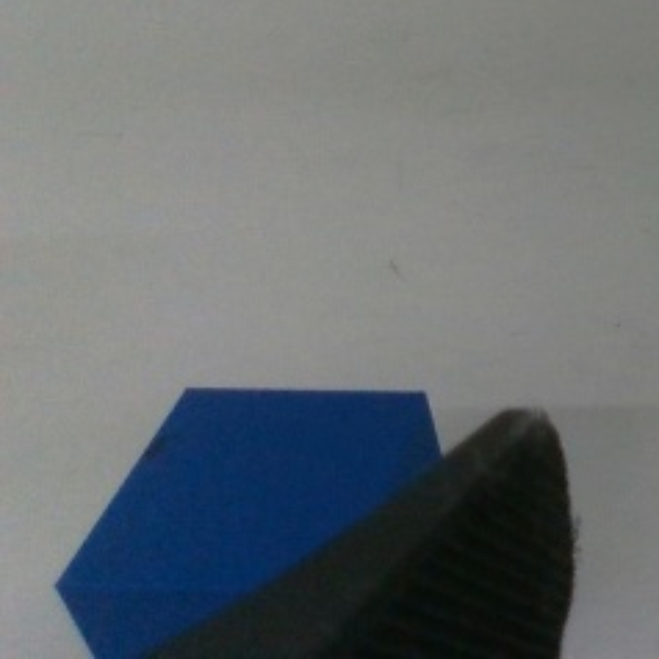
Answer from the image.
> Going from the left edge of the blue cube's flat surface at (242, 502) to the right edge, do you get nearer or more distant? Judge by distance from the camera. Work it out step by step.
Normal (right, down, forward): (-0.24, -0.77, -0.60)
Result: nearer
